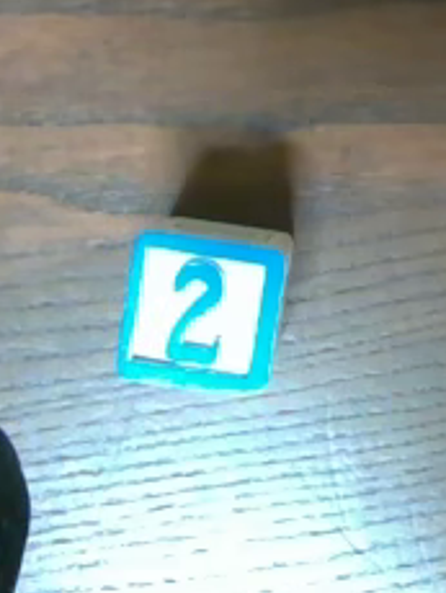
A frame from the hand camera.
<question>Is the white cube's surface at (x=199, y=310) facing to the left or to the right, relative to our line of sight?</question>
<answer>to the left</answer>
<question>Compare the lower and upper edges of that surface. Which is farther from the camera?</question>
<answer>the lower edge</answer>
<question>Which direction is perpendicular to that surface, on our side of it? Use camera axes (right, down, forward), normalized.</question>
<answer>(-0.13, 0.18, -0.98)</answer>
